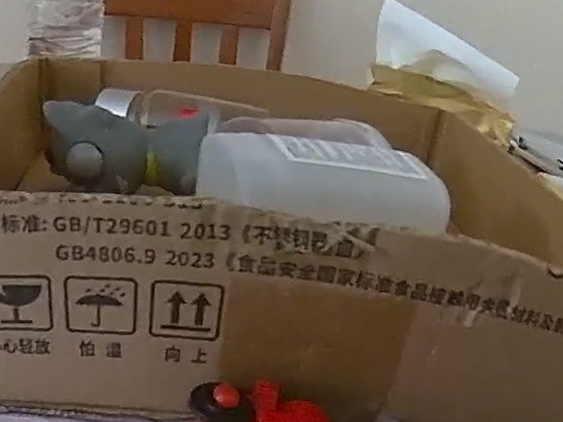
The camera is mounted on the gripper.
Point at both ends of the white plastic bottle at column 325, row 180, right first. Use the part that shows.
column 450, row 207 and column 197, row 164
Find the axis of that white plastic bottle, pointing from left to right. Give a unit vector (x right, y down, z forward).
(0.90, 0.08, 0.43)
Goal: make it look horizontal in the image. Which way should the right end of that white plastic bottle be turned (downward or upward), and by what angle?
Turn it 10° upward
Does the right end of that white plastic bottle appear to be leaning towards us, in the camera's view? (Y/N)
N
